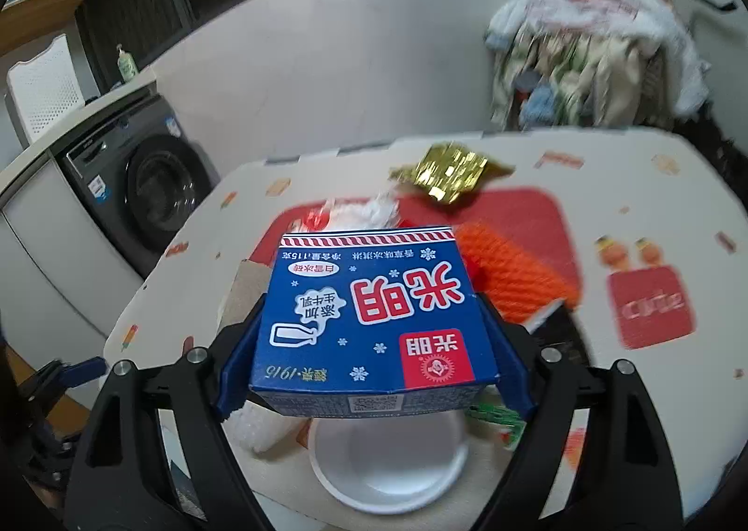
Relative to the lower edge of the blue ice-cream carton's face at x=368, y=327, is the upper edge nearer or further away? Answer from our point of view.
further away
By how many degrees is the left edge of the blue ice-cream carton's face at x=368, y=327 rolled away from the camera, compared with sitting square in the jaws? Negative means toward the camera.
-1
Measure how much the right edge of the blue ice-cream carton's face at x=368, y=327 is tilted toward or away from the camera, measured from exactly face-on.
0°
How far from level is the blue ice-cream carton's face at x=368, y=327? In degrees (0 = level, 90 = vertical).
17°
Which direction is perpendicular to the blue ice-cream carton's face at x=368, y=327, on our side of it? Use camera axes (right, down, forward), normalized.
x=0.01, y=-0.73, z=-0.68
